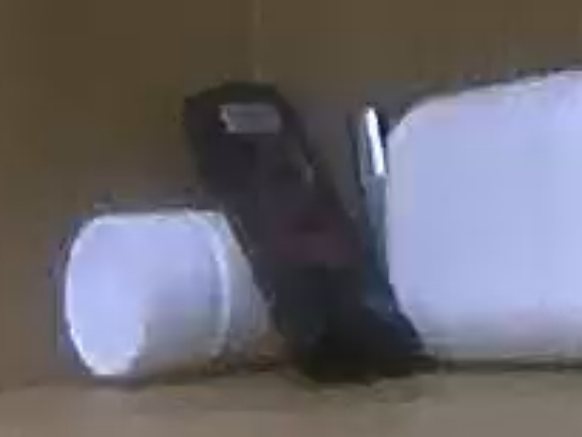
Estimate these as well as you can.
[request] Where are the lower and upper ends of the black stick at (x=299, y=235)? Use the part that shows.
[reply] (x=384, y=389) and (x=218, y=79)
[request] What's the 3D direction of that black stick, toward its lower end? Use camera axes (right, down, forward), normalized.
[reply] x=0.32, y=0.58, z=-0.75
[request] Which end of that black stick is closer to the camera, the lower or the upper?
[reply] the lower end
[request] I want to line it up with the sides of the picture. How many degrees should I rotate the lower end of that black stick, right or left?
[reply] turn it 28 degrees left
